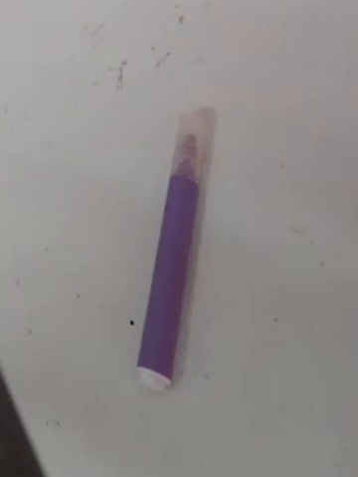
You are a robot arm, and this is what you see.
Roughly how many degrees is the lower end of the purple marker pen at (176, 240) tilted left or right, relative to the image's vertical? Left by 10°
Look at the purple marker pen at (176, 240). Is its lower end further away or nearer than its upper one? Nearer
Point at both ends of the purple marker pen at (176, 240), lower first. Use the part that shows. (151, 387) and (198, 106)
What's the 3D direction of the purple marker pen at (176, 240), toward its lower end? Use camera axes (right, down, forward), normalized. x=-0.22, y=0.92, z=-0.34
